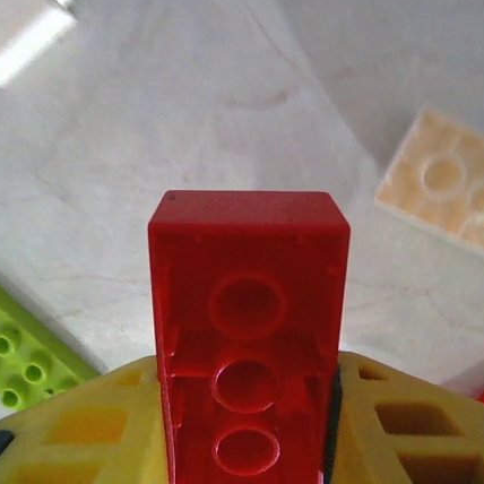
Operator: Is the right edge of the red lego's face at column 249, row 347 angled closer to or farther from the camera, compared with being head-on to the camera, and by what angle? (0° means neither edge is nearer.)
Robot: Closer to the camera by 1 deg.
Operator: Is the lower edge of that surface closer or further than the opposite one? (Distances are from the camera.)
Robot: Further.
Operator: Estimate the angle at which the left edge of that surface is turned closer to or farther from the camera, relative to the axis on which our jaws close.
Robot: Farther from the camera by 1 deg.
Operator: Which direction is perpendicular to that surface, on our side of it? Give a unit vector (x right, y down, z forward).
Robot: [-0.02, 0.33, -0.94]
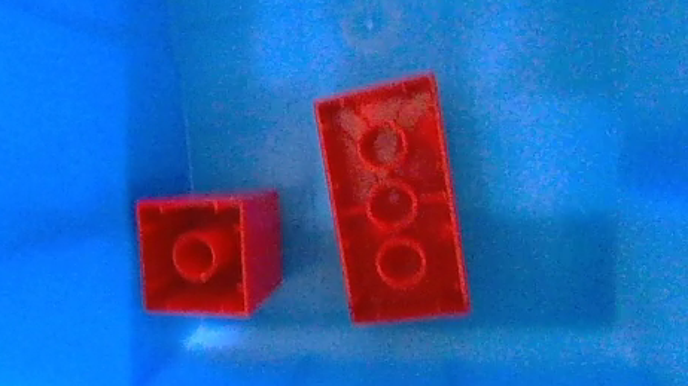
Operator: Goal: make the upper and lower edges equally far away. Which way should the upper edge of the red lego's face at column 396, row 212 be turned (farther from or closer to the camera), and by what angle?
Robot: Turn it farther from the camera by 3 deg.
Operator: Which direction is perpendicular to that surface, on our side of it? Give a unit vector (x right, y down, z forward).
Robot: [-0.13, 0.03, -0.99]
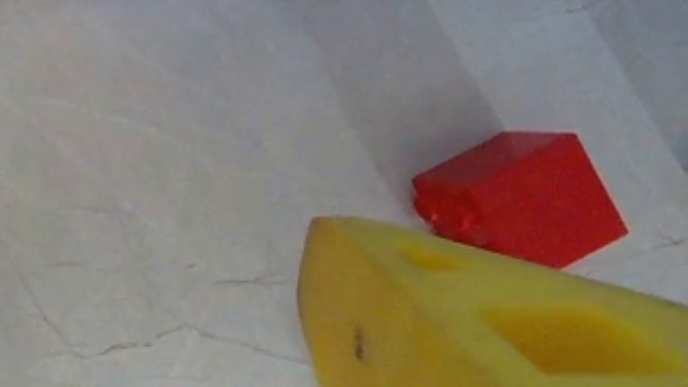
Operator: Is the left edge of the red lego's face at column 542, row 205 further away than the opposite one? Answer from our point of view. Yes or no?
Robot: No.
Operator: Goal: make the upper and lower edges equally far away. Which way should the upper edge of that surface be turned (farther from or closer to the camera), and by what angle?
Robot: Turn it farther from the camera by 1 deg.
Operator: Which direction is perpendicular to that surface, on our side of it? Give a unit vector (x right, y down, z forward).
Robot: [0.42, 0.03, -0.91]
